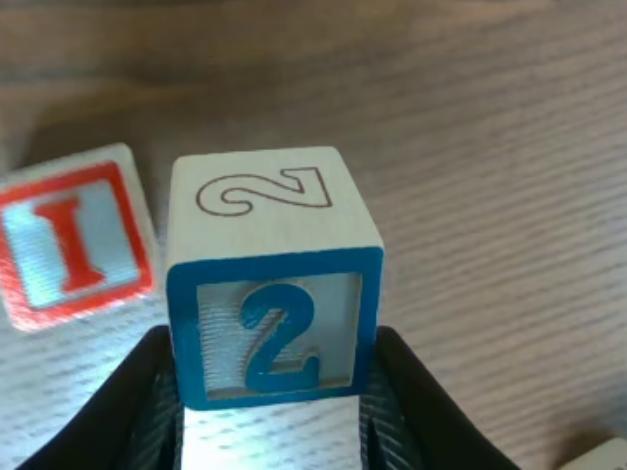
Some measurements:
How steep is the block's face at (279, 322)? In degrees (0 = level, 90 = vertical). 15 degrees
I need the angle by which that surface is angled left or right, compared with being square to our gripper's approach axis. 5 degrees right
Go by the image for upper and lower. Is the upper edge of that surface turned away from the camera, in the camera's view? no
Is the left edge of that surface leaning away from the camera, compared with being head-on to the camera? no
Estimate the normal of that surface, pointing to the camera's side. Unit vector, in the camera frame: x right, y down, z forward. x=0.16, y=0.49, z=-0.86
